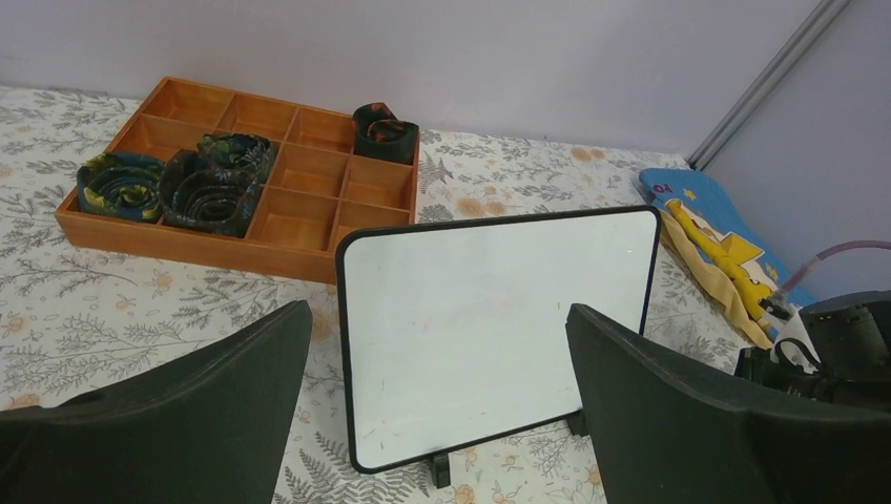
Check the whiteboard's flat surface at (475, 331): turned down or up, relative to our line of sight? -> down
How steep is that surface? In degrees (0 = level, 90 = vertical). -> 56 degrees
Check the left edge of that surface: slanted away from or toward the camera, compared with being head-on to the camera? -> toward
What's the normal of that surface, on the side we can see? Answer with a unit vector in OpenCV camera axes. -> [0.38, 0.29, -0.88]
